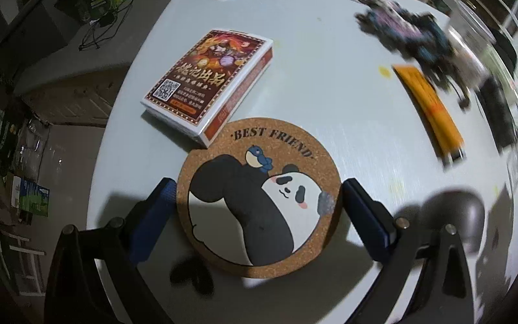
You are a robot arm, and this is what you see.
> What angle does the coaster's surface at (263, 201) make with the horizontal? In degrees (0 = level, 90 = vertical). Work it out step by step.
Normal (right, down, forward): x=-0.02, y=-0.30, z=-0.95
Up: x=0.00, y=-0.28, z=-0.96
Result: 2 degrees
